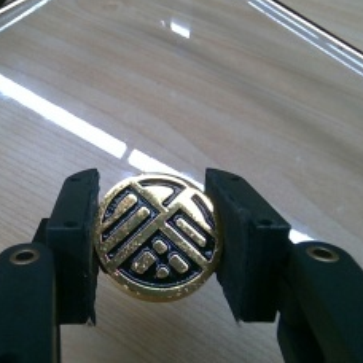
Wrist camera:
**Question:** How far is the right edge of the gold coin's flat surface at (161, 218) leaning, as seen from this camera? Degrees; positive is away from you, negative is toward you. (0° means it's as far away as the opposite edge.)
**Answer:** 1

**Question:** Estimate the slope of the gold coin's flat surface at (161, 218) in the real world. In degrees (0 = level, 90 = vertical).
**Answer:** 7 degrees.

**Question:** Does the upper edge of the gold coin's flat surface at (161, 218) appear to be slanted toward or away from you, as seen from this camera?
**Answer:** Away.

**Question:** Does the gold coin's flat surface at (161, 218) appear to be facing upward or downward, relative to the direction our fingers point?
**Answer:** Up.

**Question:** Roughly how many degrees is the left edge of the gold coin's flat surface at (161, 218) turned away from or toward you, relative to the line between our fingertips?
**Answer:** 6 degrees away.

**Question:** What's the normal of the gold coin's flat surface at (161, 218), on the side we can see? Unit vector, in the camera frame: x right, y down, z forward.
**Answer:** [0.06, -0.39, -0.92]

